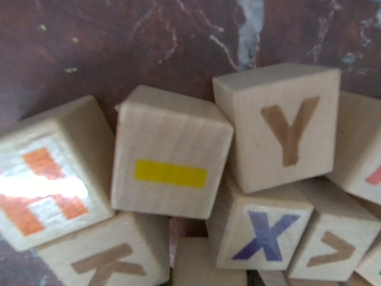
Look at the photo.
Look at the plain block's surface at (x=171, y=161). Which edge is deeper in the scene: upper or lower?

the lower edge

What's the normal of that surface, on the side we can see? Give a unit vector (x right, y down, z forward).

x=0.08, y=0.32, z=-0.94

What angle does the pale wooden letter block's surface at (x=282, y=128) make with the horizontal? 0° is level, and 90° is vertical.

1 deg

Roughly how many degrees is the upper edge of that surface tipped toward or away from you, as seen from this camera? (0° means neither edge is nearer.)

toward me by 19 deg

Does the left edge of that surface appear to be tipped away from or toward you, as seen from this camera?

toward me

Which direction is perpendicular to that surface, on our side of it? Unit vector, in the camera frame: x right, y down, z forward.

x=0.08, y=0.35, z=-0.93

